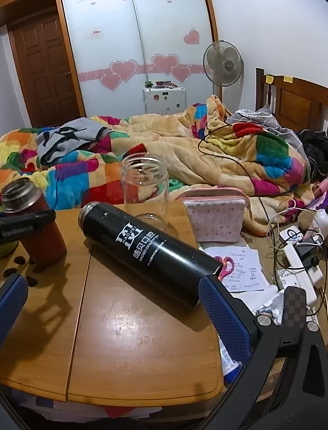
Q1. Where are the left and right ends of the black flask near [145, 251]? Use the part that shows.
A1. [81, 211] and [210, 289]

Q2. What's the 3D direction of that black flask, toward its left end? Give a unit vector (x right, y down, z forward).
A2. x=-0.81, y=-0.37, z=0.45

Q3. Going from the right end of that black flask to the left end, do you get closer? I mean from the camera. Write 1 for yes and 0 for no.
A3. 0

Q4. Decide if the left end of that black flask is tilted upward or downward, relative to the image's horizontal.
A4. Upward

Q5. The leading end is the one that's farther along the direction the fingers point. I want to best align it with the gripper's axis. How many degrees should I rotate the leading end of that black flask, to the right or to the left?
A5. Turn it to the right by 43°

